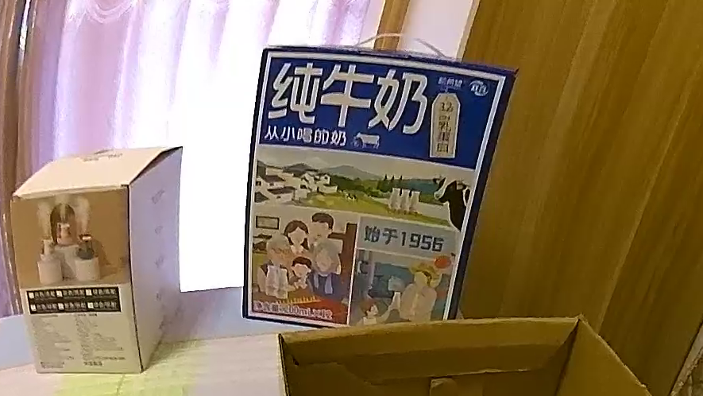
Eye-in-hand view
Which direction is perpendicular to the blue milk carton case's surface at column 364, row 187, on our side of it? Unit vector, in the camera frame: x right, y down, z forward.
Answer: (-0.27, 0.26, -0.93)
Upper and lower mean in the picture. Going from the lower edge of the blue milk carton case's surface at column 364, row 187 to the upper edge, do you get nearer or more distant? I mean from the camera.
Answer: nearer
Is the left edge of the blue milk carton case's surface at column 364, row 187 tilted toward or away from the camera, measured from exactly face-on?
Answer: away
